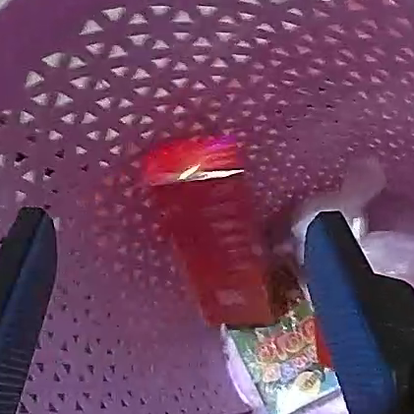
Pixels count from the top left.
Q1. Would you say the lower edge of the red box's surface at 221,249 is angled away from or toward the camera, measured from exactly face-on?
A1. Away from the camera

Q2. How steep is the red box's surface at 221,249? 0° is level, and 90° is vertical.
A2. 55°

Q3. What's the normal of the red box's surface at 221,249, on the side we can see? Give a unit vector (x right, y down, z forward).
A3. (-0.10, 0.66, -0.75)

